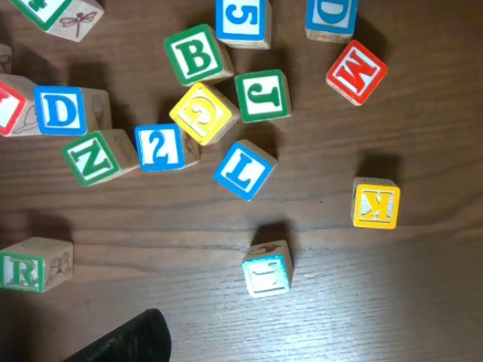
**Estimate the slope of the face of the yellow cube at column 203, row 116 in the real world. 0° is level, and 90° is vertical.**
0°

